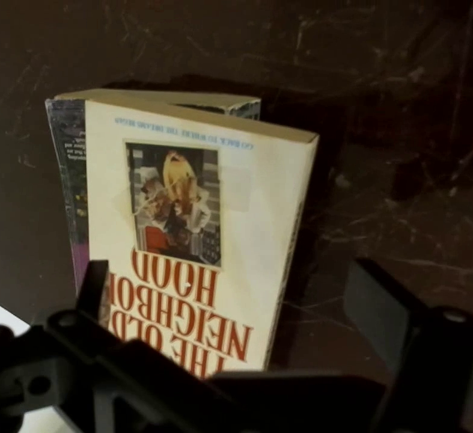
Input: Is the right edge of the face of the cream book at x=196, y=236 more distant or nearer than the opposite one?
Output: nearer
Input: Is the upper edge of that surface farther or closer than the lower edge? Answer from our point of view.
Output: closer
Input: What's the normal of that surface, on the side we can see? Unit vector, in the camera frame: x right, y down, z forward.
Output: [-0.36, 0.35, -0.87]
